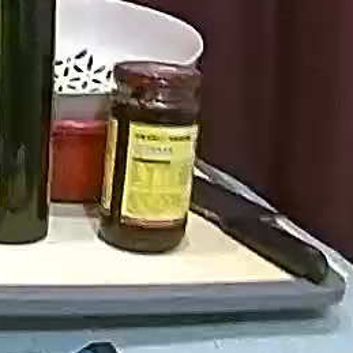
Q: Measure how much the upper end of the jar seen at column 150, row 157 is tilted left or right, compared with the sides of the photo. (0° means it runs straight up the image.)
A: right by 7 deg
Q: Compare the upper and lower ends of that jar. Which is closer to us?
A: the upper end
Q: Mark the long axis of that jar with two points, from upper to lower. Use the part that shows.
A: column 159, row 62 and column 137, row 252
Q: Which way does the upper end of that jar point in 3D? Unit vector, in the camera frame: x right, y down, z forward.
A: x=0.13, y=-0.97, z=-0.18
